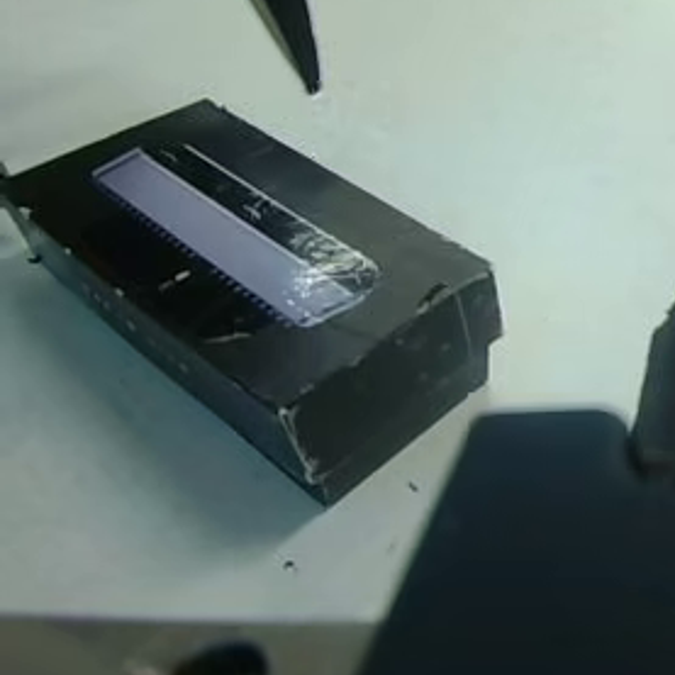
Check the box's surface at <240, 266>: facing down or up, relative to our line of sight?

Up

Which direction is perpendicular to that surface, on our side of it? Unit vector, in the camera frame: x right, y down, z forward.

x=-0.23, y=-0.61, z=-0.76

